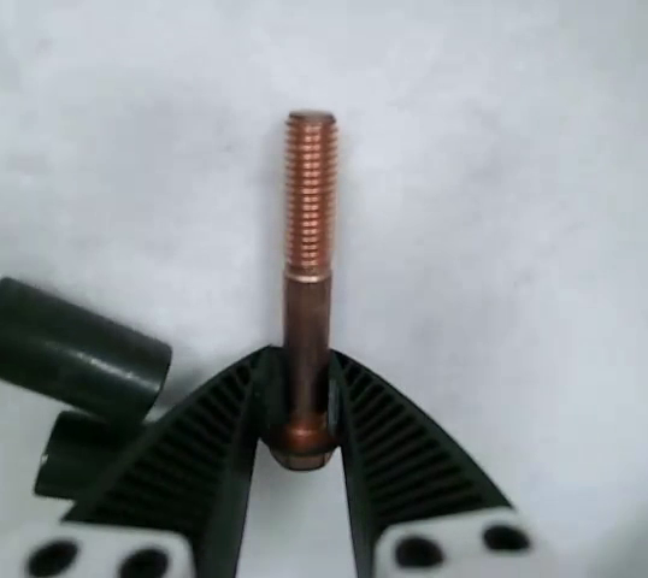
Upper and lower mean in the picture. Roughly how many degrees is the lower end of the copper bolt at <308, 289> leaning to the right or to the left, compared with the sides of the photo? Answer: 2 deg to the left
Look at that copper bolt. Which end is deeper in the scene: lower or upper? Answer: the lower end
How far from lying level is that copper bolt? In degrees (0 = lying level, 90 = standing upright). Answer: 5 deg
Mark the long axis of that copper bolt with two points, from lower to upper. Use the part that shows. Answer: <303, 469> and <313, 111>
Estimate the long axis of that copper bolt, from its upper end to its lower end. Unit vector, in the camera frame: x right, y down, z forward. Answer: [-0.04, 0.91, 0.41]
